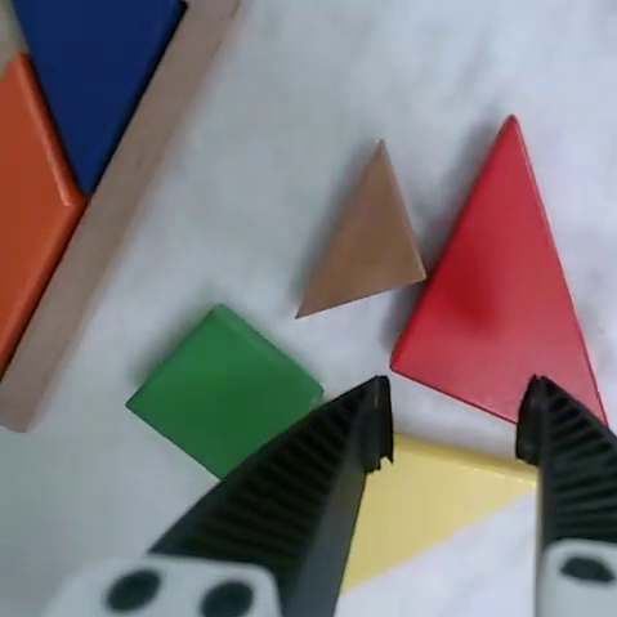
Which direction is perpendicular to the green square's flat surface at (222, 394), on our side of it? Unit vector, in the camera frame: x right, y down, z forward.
[-0.14, 0.21, -0.97]
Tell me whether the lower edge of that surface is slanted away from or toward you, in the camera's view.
away
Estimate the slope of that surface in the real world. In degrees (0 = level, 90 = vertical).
2°
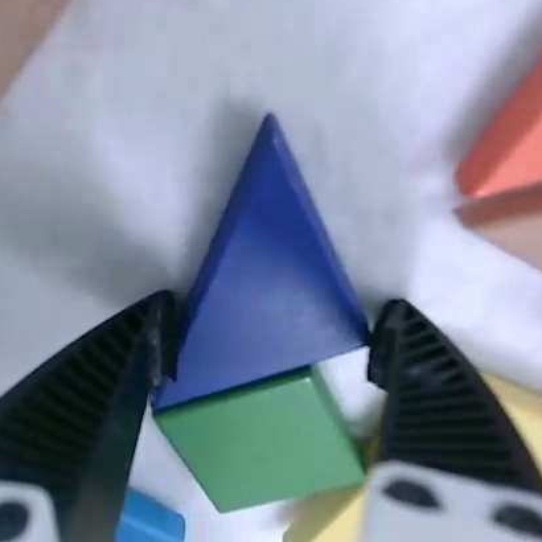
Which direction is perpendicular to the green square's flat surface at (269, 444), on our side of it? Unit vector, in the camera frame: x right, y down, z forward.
[0.05, 0.58, -0.81]
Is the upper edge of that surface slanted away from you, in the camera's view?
no
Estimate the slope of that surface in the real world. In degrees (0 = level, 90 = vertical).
1°
